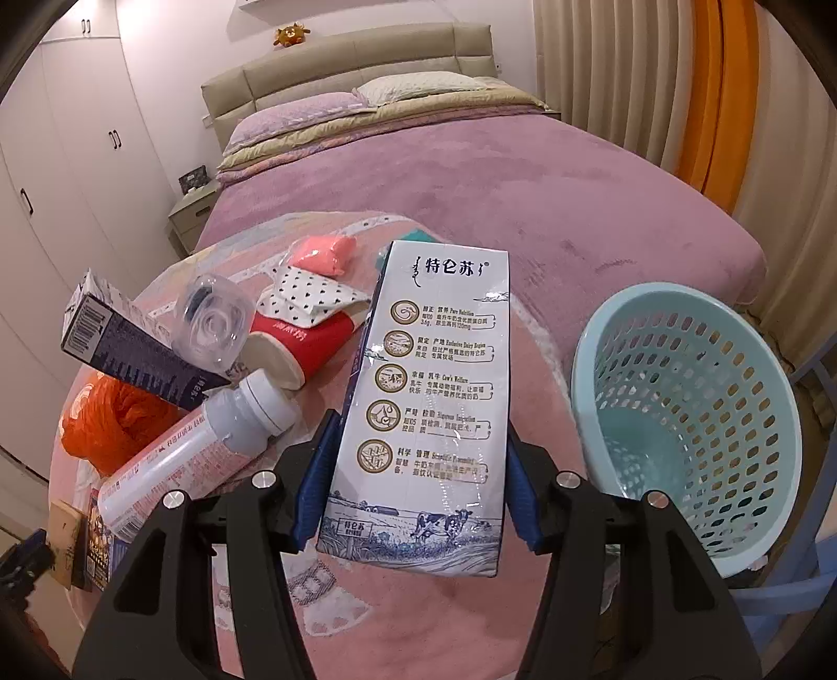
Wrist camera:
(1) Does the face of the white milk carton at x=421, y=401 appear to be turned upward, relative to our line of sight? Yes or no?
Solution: Yes.
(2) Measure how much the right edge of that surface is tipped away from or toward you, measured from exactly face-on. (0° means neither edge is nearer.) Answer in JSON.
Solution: {"direction": "toward", "degrees": 2}
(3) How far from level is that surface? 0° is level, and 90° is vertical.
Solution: 10 degrees.
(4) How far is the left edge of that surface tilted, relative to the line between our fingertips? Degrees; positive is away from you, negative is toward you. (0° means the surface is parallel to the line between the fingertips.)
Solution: 3
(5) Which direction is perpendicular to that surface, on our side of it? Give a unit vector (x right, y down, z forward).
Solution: (-0.05, -0.50, -0.87)
